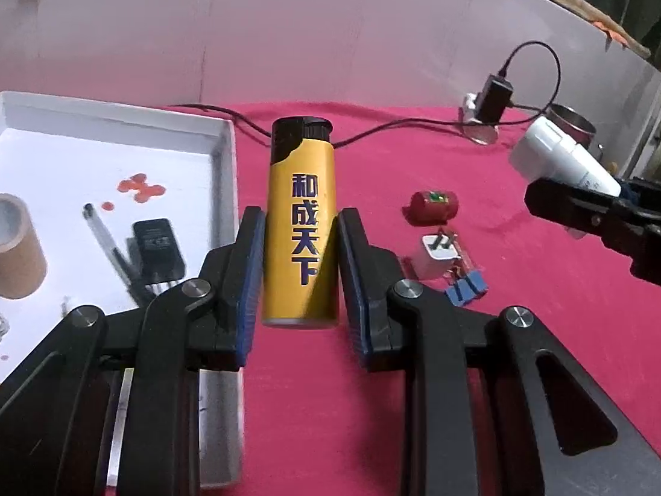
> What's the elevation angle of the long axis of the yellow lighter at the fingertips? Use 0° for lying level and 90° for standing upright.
19°.
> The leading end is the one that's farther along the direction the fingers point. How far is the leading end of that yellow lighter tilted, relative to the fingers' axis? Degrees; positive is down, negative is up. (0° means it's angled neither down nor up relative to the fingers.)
-35
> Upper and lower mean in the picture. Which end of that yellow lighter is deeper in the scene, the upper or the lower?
Upper.
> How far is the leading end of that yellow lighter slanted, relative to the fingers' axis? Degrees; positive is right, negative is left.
1
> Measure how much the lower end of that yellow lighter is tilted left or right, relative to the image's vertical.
0°.
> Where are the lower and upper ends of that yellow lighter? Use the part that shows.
x=299, y=327 and x=301, y=116
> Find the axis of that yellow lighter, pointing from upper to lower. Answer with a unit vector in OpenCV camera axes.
(0.03, 0.93, -0.37)
